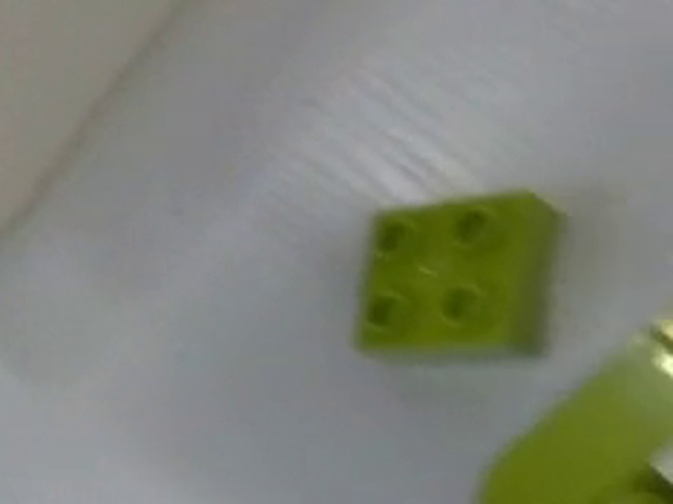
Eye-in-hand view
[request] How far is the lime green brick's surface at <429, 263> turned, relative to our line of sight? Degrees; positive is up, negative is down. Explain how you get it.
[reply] Normal (right, down, forward): x=-0.37, y=-0.22, z=-0.90
Result: 13
